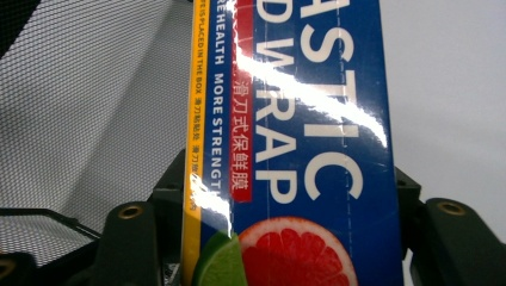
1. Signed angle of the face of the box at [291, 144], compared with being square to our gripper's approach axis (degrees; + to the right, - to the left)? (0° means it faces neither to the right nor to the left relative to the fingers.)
-10
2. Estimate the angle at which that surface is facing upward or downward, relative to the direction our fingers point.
28 degrees upward.
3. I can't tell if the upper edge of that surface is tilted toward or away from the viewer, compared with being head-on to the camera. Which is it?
Away from the viewer.
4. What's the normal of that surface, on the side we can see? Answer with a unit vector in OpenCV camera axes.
x=-0.15, y=-0.17, z=-0.97
